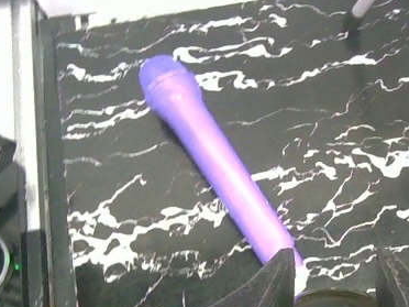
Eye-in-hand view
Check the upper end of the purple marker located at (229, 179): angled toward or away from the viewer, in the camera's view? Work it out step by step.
Ends: upper (148, 59); lower (303, 286)
Axis, lower to upper (right, down, forward): x=-0.49, y=-0.75, z=0.44
Result: Away from the viewer.
